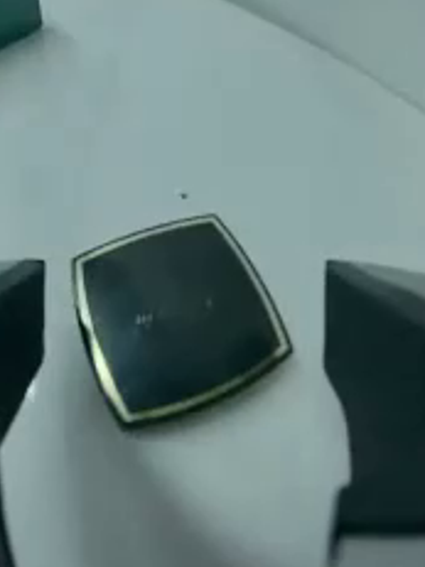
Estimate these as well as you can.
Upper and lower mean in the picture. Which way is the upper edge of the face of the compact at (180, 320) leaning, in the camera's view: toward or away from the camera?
away
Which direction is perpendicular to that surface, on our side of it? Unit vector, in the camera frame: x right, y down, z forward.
[0.16, -0.35, -0.92]
